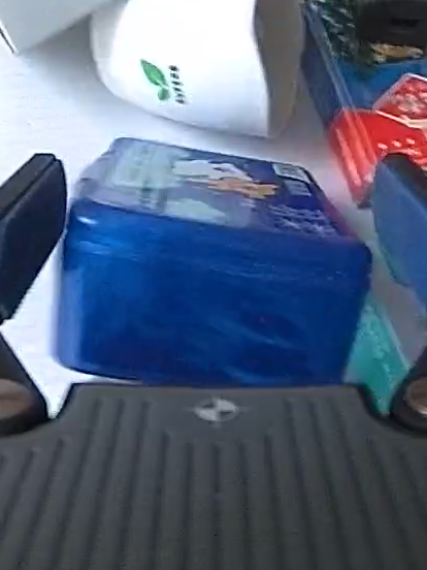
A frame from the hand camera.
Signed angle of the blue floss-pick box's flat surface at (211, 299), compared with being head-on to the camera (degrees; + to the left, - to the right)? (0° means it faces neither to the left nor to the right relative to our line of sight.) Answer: 1
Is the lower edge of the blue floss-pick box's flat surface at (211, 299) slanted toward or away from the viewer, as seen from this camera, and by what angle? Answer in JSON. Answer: {"direction": "away", "degrees": 7}
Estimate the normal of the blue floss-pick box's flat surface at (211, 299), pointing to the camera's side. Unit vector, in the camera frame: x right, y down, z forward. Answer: [-0.01, 0.09, -1.00]
